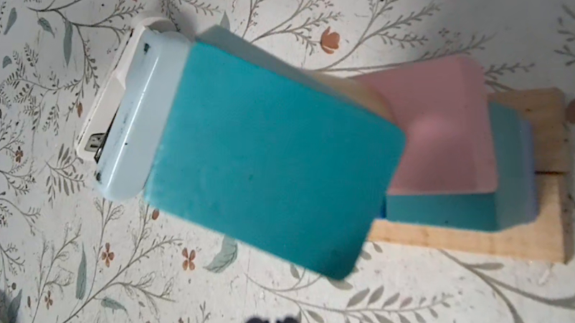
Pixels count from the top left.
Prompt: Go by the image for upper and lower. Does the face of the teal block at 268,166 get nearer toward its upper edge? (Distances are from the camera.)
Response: Yep

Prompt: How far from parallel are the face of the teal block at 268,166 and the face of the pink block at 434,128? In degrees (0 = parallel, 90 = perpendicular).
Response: 45°

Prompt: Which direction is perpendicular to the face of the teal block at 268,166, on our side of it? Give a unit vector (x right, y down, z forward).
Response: (0.03, 0.29, -0.96)

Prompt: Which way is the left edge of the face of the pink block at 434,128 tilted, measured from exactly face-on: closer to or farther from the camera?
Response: Farther from the camera

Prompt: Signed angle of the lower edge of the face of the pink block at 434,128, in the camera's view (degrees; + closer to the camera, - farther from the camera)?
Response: 6

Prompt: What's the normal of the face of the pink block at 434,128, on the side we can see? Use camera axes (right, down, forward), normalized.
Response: (-0.63, -0.05, -0.78)

